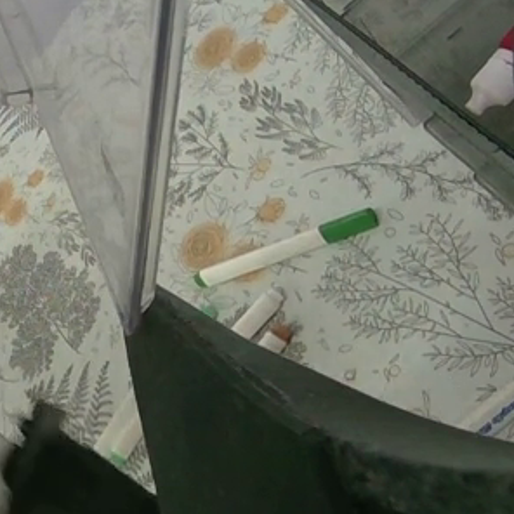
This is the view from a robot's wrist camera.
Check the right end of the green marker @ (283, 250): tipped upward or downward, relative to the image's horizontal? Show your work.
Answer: Ends: right (377, 216); left (195, 282)
Result: up
